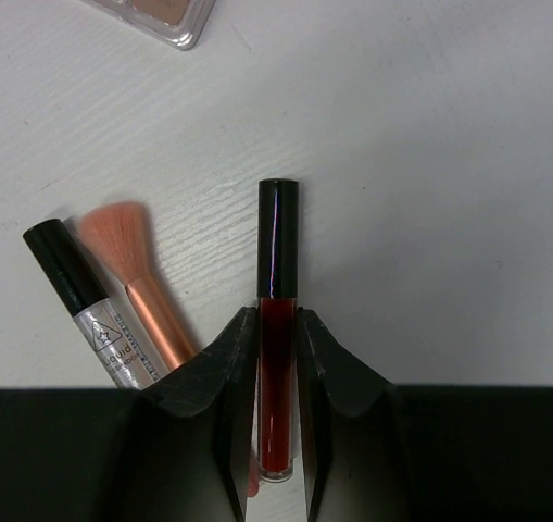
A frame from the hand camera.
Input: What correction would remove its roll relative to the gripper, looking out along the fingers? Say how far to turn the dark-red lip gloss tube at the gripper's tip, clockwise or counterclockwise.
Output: turn it 2° counterclockwise
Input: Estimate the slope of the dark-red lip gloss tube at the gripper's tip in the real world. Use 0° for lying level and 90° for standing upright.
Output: 0°
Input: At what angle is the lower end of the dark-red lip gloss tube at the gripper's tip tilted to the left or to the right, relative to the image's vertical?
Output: 1° to the left
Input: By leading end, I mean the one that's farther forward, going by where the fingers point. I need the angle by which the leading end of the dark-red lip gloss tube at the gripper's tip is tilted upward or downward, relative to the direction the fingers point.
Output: 47° upward
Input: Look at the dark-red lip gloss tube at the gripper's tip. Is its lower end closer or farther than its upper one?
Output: farther
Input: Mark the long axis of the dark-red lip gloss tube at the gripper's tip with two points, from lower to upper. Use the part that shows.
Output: (274, 481) and (279, 179)
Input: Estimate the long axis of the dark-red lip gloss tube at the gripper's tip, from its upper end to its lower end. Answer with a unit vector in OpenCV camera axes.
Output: [-0.02, 0.99, 0.12]
